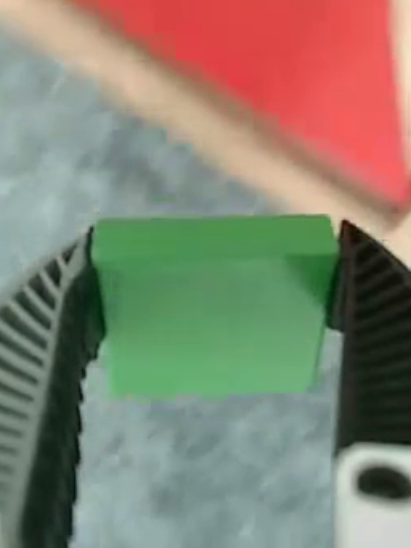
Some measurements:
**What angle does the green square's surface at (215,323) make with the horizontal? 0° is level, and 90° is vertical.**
17°

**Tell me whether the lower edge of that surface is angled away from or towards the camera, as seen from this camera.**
away from the camera

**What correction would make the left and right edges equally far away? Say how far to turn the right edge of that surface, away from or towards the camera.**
turn it 6° towards the camera

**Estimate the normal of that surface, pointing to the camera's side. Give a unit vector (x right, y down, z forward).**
[0.05, 0.72, -0.69]

